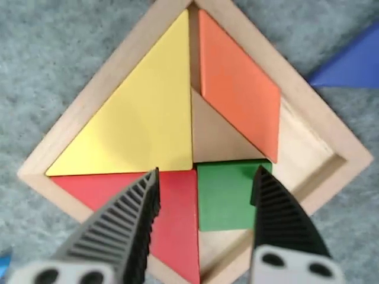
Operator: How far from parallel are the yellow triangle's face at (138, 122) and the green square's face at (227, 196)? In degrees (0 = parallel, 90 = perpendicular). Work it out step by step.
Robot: Normal (right, down, forward): [0.00, 0.35, -0.94]
Other normal: [0.01, 0.37, -0.93]
Result: 2 degrees.
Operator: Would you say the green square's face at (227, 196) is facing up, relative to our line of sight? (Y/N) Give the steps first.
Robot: Normal (right, down, forward): [0.01, 0.37, -0.93]
Result: N
